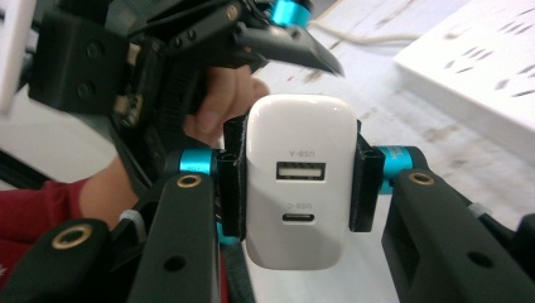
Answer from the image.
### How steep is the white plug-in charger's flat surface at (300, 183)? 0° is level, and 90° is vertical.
67°.

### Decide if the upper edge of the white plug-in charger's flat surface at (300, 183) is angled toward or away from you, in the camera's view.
Toward.

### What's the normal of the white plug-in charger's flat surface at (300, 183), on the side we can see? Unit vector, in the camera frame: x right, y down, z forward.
(-0.03, 0.18, -0.98)

